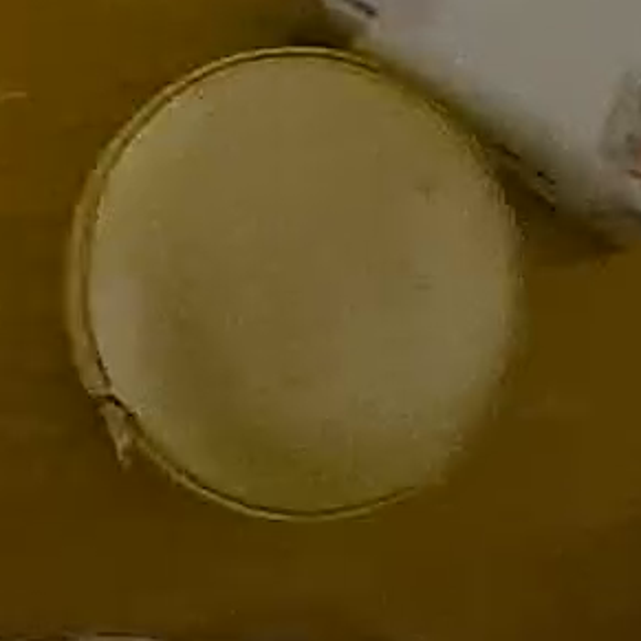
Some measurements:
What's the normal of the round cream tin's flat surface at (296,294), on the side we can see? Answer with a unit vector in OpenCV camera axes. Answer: [0.33, -0.03, -0.94]
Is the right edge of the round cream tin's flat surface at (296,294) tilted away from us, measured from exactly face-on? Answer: Yep
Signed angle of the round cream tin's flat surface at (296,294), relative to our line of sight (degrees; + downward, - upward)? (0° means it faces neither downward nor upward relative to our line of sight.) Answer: -3
